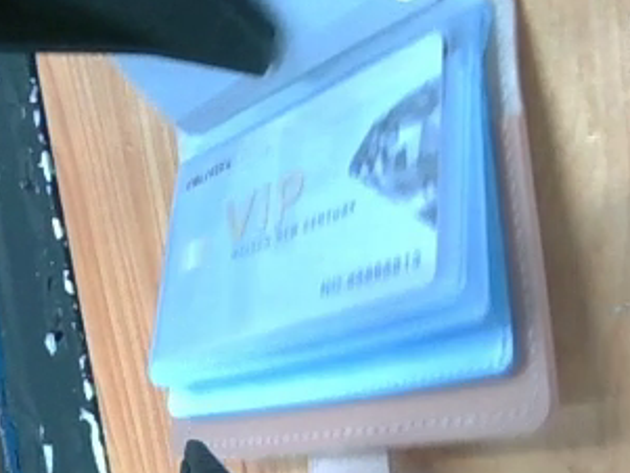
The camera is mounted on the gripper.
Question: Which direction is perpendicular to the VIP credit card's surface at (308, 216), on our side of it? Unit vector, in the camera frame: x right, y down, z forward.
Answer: [-0.67, -0.33, -0.66]

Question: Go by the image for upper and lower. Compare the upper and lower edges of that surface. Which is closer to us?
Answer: The lower edge

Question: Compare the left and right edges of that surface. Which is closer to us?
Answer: The right edge

